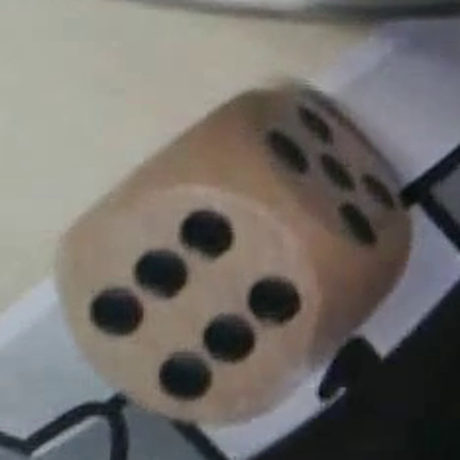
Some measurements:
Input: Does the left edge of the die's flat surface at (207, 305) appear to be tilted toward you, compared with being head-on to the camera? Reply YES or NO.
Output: NO
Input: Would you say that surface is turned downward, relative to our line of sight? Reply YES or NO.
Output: YES
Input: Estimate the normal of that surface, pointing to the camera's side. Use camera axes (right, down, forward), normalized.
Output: (-0.31, 0.31, -0.90)
